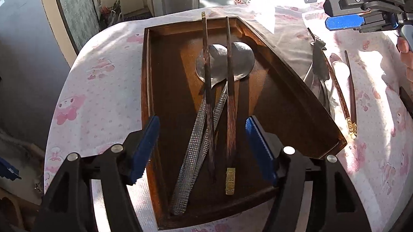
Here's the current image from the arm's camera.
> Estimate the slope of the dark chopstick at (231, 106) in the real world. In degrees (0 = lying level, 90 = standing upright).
9°
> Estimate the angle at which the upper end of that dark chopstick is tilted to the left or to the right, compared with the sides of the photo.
0°
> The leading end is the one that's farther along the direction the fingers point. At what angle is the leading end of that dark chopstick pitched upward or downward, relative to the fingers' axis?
37° upward
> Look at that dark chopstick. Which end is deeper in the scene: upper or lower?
the upper end
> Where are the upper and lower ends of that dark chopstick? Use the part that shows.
(227, 16) and (228, 194)
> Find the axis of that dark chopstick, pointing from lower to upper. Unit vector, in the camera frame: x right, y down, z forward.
x=0.07, y=-0.91, z=0.40
